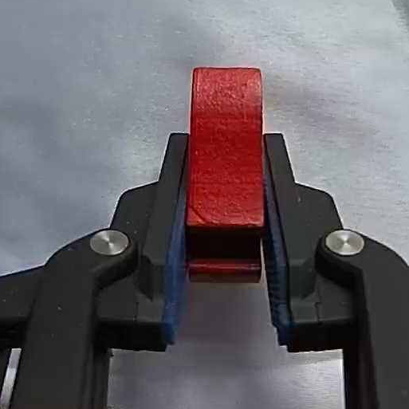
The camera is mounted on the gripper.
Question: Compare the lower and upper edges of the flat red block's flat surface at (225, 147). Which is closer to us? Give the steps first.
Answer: Normal (right, down, forward): x=-0.08, y=-0.23, z=-0.97
Result: The lower edge.

